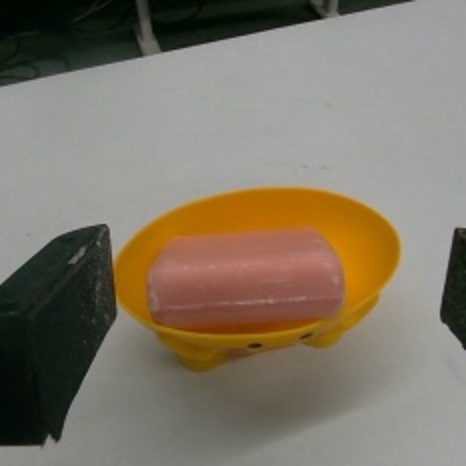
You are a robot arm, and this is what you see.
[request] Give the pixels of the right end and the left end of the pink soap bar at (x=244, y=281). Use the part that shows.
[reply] (x=341, y=273) and (x=148, y=288)
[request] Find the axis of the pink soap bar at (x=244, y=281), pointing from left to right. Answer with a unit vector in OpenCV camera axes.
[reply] [1.00, -0.08, 0.00]
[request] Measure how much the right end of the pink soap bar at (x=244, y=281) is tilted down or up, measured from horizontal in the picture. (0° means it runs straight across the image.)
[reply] 5 degrees up
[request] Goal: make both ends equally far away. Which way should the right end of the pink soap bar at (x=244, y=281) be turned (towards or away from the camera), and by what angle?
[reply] turn it 1 degree towards the camera
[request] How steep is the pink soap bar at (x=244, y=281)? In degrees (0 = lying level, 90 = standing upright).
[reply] 2 degrees
